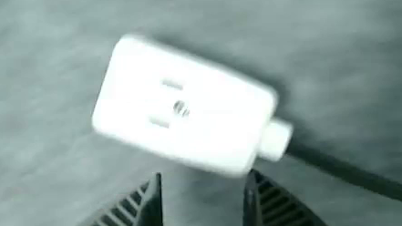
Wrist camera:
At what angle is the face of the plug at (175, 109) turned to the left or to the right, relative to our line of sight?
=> to the left by 8 degrees
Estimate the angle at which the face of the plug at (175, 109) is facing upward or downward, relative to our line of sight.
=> downward by 3 degrees
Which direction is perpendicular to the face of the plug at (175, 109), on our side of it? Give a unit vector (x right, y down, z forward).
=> [-0.08, 0.07, -0.99]
